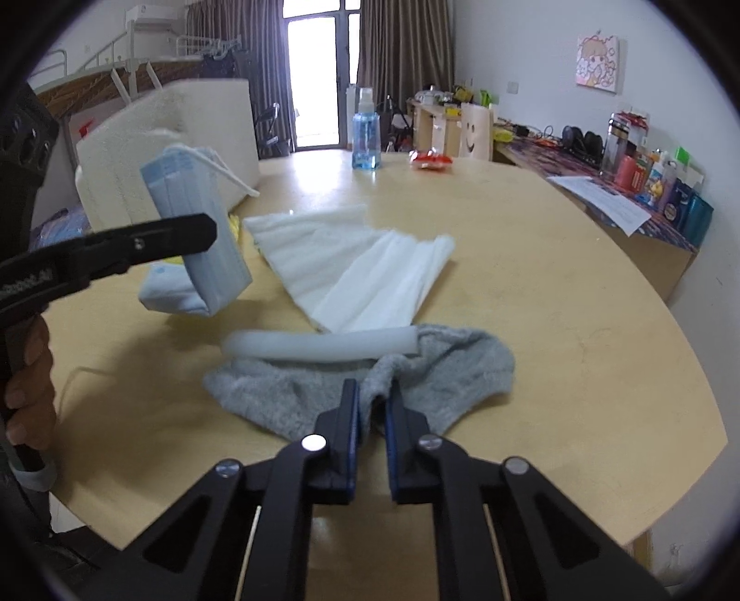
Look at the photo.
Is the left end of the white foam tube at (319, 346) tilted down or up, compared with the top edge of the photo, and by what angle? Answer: Down by 1°.
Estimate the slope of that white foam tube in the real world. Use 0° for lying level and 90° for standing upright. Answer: 2°.
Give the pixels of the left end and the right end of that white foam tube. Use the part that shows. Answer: (221, 346) and (418, 344)
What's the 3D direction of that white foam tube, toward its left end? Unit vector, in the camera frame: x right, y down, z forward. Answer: x=-1.00, y=0.03, z=0.03
